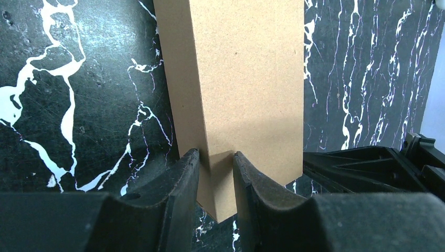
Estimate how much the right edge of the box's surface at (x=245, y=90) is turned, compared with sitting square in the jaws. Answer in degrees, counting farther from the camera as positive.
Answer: 33
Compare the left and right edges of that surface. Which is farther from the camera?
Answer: the right edge
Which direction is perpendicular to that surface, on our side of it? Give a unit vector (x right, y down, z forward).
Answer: [0.56, 0.20, -0.81]
